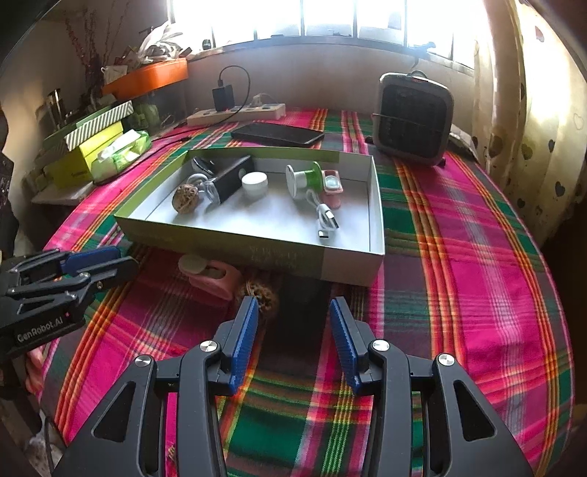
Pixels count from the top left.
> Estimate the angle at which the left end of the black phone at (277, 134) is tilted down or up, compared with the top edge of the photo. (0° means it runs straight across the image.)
6 degrees up
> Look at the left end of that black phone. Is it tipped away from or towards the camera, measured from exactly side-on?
Away from the camera
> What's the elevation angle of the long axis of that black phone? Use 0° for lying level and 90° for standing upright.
0 degrees
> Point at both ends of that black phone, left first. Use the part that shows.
(231, 131) and (323, 140)
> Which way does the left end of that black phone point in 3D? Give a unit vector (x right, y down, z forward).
(-0.90, -0.29, 0.33)
